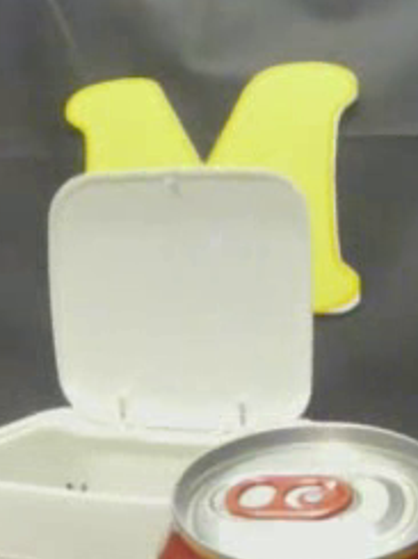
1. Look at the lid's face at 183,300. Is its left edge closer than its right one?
No
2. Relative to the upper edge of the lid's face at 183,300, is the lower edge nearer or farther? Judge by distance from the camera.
Farther
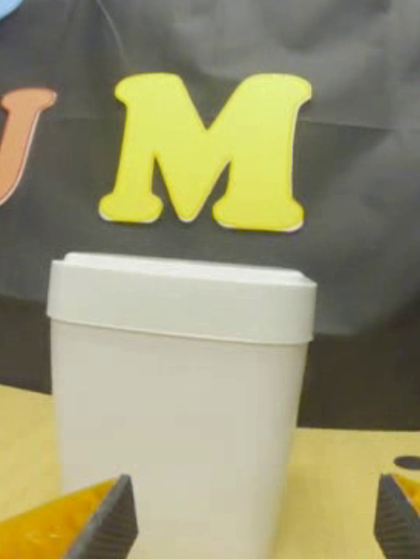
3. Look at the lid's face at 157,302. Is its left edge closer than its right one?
No
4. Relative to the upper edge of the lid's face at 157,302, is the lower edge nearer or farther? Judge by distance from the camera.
Farther
